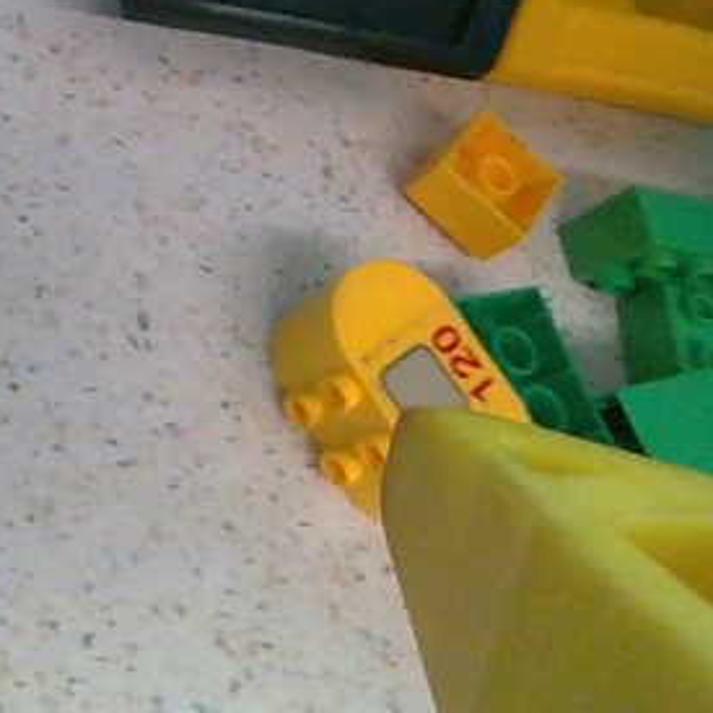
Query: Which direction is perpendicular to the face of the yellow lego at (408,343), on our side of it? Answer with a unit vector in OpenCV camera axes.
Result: x=0.56, y=-0.31, z=-0.77
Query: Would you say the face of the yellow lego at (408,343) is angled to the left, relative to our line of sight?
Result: No
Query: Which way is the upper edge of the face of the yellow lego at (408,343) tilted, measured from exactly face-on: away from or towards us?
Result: Away
